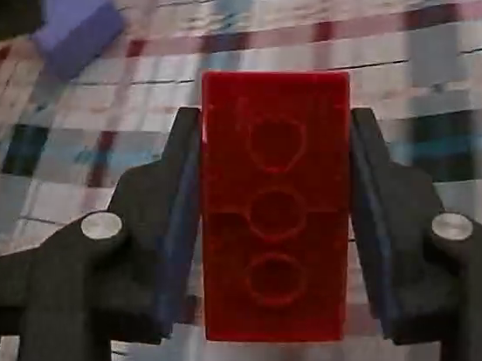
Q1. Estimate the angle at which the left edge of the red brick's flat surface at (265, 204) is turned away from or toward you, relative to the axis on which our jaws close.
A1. Away by 1 degree

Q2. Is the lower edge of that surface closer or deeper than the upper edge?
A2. Deeper

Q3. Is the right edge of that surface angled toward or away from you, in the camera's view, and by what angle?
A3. Toward by 1 degree

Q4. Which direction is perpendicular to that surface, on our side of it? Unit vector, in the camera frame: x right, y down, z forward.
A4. [-0.06, 0.15, -0.99]

